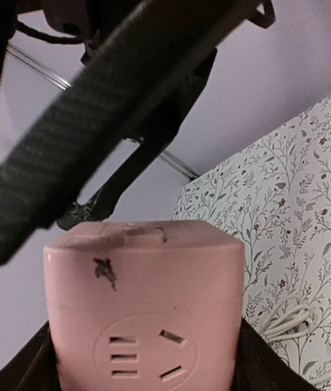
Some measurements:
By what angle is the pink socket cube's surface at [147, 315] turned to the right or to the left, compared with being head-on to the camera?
Right by 2 degrees.
